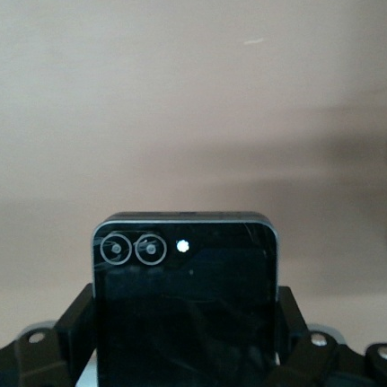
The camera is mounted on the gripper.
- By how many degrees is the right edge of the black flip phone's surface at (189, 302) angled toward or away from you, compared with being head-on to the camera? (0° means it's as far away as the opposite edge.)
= toward by 7 degrees
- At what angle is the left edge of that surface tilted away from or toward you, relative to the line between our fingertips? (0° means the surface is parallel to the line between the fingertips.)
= away by 3 degrees
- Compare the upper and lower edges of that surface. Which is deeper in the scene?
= lower
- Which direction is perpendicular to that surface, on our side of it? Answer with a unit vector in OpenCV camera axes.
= x=-0.10, y=0.09, z=-0.99
